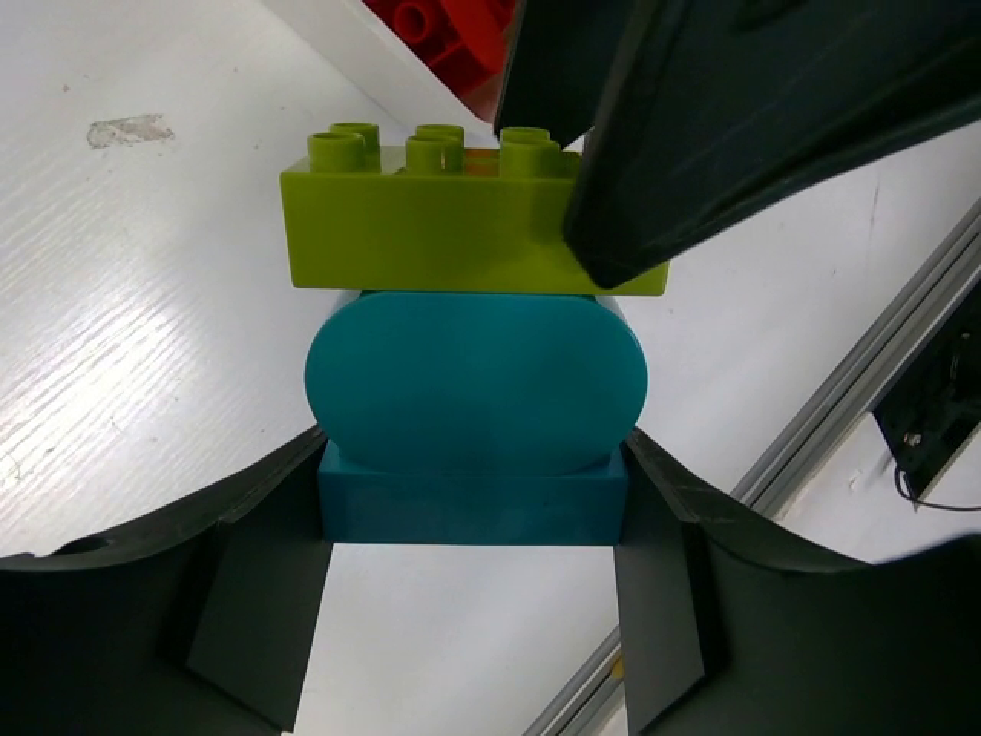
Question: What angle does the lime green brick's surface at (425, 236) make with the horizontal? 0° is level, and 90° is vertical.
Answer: 27 degrees

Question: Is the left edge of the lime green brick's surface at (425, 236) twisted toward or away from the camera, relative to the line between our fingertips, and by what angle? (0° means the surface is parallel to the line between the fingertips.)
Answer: 0 degrees

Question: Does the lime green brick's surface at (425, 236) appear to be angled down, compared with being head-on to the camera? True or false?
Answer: True

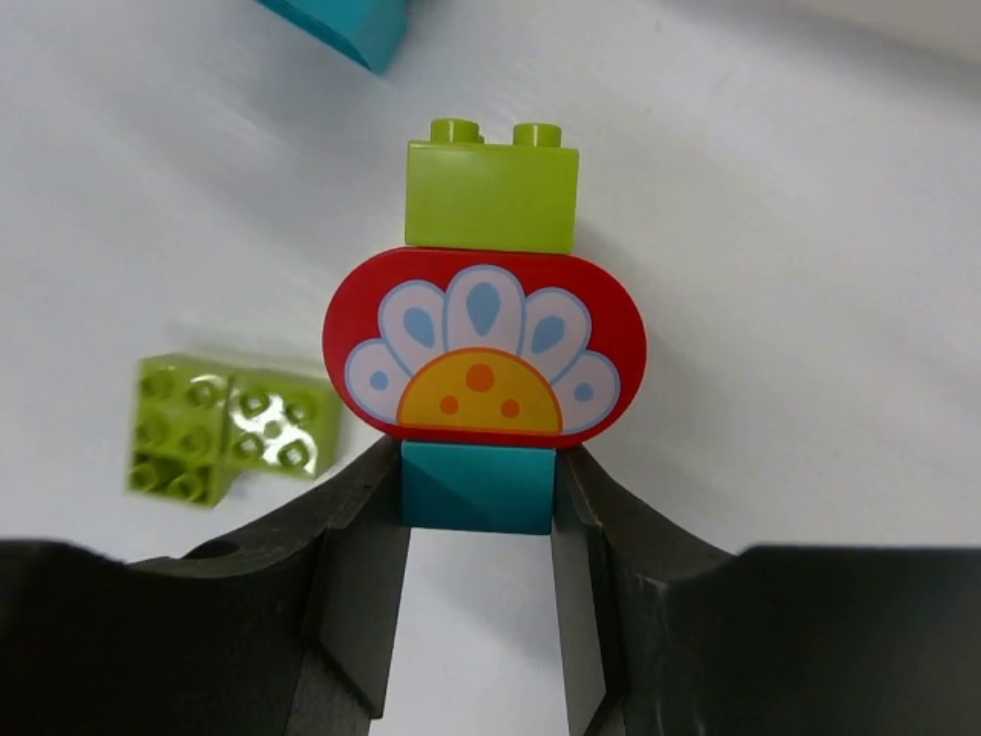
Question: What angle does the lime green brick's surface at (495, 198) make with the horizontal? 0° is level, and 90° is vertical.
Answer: 6 degrees

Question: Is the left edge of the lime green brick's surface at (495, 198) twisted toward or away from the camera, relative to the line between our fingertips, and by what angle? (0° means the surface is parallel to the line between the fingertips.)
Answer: Away by 1 degree

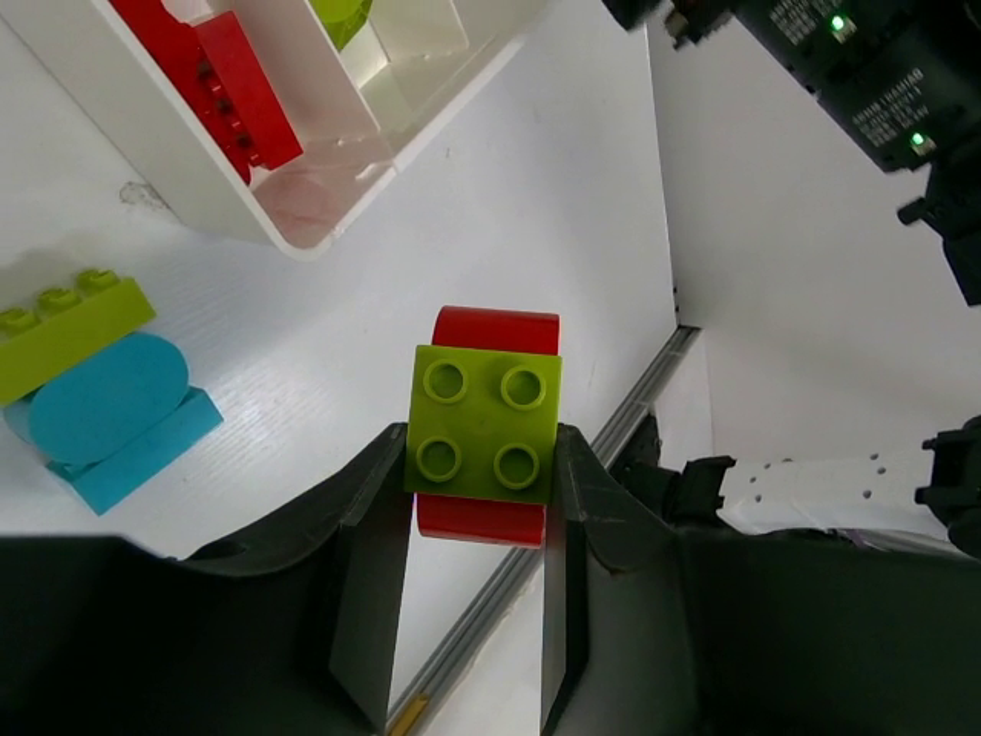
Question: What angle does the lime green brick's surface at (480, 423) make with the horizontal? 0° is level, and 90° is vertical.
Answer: 58 degrees

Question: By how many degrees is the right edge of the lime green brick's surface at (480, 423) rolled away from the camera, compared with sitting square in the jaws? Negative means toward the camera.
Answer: -4

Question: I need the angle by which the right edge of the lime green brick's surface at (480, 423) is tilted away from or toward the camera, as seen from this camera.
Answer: Toward by 5 degrees

